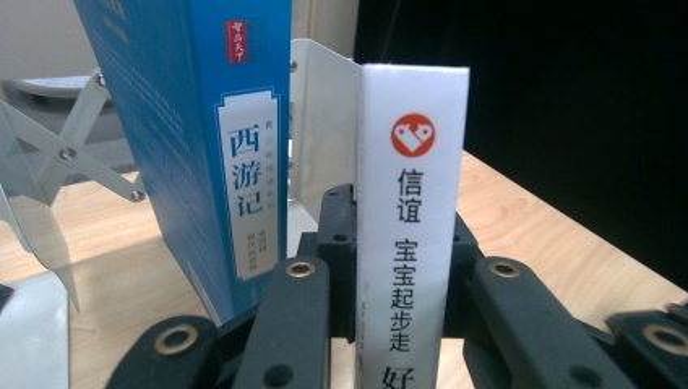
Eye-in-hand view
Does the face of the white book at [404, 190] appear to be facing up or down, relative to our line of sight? Down.
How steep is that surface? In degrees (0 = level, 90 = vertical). 71°.
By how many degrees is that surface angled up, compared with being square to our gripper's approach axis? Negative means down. -1
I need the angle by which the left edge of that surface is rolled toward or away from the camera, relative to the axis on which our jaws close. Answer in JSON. {"direction": "away", "degrees": 3}
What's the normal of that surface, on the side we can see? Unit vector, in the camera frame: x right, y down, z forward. (-0.05, 0.32, -0.95)
